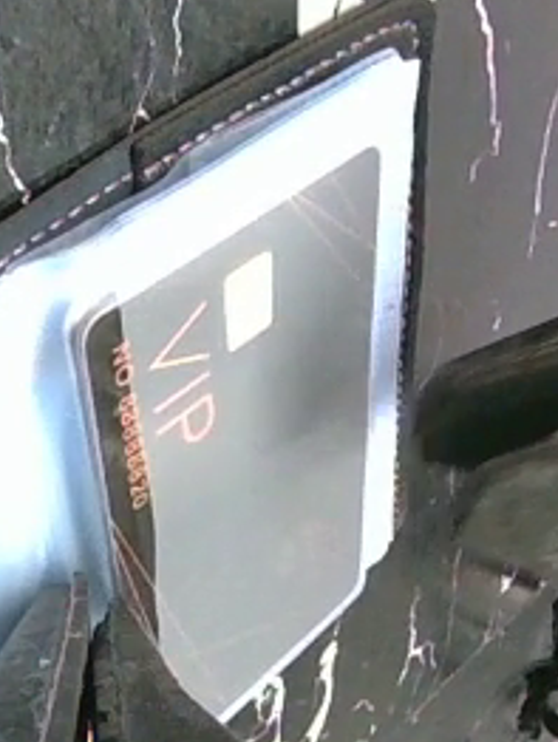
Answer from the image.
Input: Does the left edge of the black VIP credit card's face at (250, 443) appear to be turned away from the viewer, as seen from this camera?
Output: No
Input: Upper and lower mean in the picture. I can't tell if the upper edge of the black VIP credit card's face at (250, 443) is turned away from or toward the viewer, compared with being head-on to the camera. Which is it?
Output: Toward the viewer
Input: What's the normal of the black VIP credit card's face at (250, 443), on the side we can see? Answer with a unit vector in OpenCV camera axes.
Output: x=0.82, y=0.28, z=-0.49
